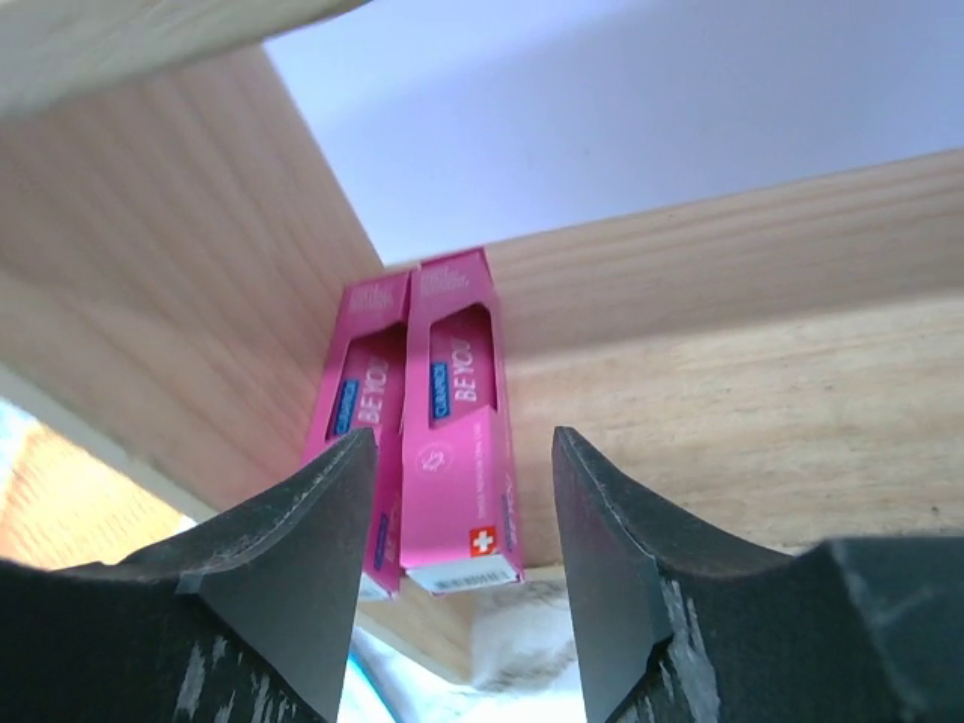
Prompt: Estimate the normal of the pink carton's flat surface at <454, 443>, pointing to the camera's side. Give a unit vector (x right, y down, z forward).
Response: [-0.25, -0.62, -0.74]

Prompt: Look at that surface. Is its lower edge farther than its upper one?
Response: Nope.

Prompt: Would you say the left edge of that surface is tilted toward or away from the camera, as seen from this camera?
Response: Away from the camera.

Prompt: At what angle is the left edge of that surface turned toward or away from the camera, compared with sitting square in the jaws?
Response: 14° away from the camera.

